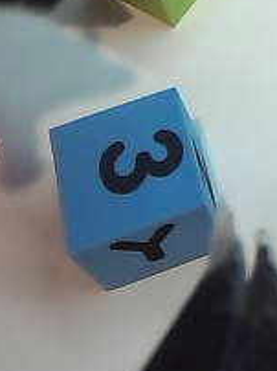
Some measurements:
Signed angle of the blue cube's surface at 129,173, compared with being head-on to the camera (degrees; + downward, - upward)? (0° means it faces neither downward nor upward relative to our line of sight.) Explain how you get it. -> Normal (right, down, forward): x=-0.25, y=-0.35, z=-0.90
Result: -22
